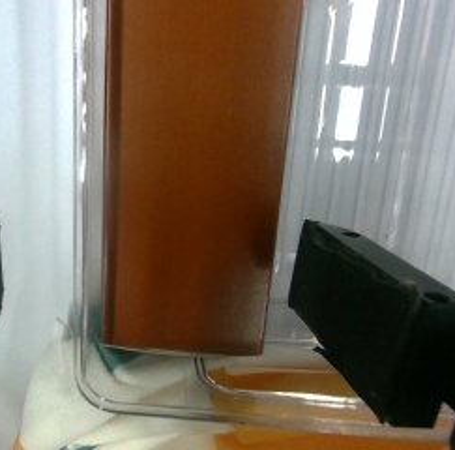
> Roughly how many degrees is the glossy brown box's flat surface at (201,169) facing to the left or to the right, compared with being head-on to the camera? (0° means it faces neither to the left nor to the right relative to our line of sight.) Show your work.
Normal (right, down, forward): [0.16, 0.24, -0.96]
Result: to the right by 6 deg
